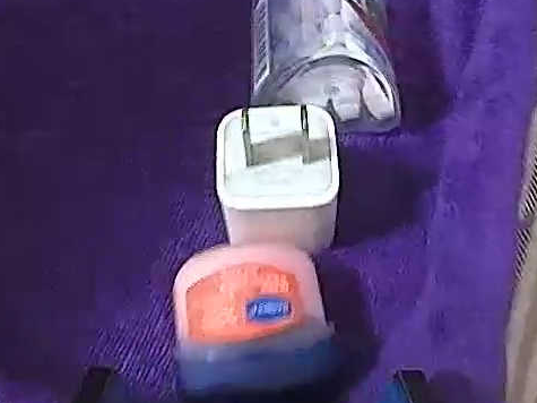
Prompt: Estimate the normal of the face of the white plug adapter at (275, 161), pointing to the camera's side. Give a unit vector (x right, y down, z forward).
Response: (-0.08, -0.43, -0.90)

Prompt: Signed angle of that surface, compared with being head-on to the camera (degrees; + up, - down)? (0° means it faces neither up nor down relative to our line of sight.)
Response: 29

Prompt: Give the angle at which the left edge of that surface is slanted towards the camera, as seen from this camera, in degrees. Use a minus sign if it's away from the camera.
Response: -5

